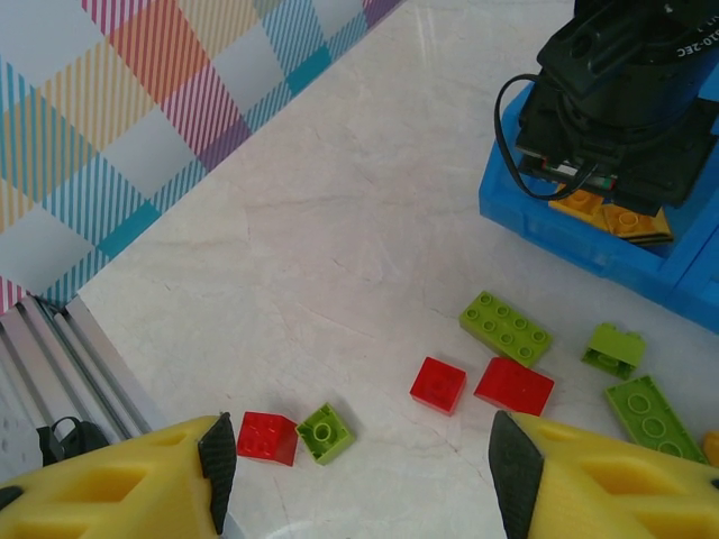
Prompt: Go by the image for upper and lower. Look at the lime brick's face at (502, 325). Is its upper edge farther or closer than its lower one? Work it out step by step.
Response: Normal (right, down, forward): (-0.28, -0.47, -0.84)
Result: Farther.

